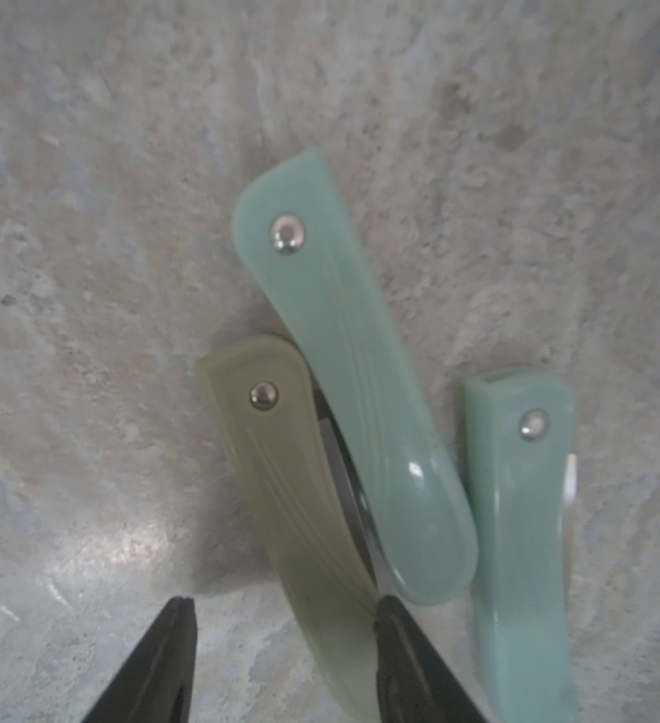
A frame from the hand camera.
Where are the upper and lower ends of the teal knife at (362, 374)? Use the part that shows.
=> (269, 170) and (461, 595)
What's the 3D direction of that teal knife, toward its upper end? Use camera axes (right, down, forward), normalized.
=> x=-0.44, y=-0.88, z=-0.20
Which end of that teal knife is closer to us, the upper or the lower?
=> upper
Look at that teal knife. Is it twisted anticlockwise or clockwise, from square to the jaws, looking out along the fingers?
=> anticlockwise
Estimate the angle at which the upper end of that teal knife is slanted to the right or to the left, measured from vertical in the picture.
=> left by 24°
